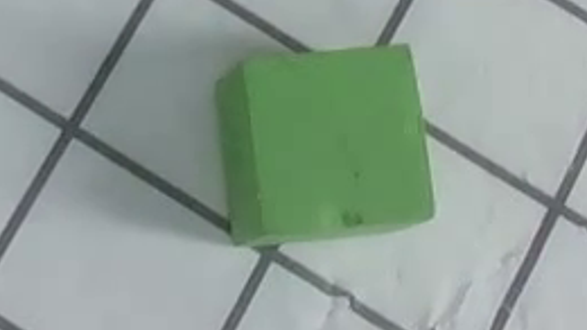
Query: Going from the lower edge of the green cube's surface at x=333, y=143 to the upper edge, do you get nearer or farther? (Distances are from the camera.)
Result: Farther.
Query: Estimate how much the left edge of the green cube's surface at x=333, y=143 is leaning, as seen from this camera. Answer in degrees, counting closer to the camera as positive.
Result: 12
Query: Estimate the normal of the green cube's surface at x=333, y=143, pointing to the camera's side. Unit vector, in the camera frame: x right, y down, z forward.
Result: x=0.18, y=-0.13, z=-0.98
